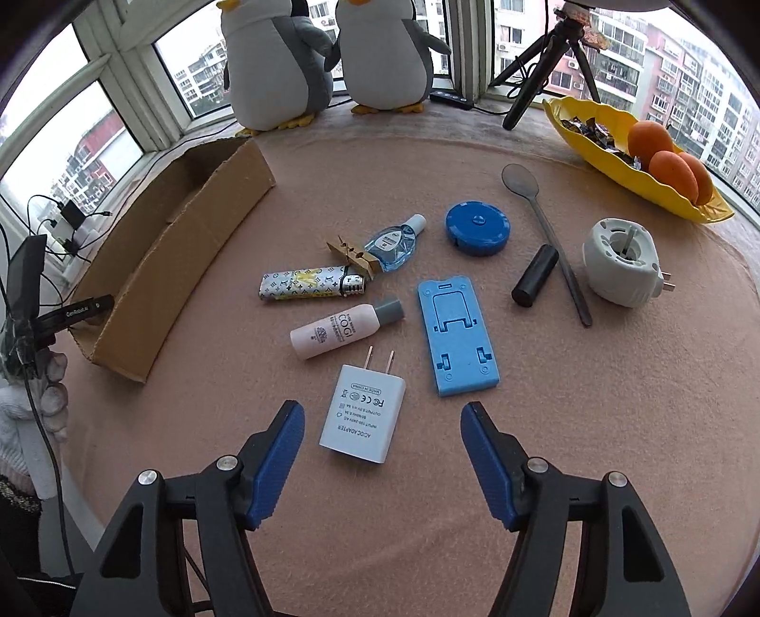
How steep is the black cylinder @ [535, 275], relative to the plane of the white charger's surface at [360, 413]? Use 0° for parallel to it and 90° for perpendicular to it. 2°.
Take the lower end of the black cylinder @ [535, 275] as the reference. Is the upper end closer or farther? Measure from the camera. Farther.
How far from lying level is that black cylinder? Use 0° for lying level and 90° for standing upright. 1°.
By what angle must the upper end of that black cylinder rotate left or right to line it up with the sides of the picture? Turn it left by 28°.
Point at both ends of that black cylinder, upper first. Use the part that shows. [551, 245] and [519, 305]
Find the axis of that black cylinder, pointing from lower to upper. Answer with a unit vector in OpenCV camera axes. x=0.62, y=-0.73, z=0.28
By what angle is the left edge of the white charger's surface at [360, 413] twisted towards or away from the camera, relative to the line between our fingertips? Away from the camera by 7°.
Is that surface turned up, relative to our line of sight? Yes.
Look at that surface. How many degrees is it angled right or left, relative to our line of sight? Left by 10°.
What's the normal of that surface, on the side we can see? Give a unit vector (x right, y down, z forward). x=-0.11, y=-0.48, z=-0.87
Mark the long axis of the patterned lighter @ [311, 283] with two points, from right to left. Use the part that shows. [364, 279] and [258, 289]
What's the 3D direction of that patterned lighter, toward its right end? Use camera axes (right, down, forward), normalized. x=0.99, y=-0.05, z=-0.13
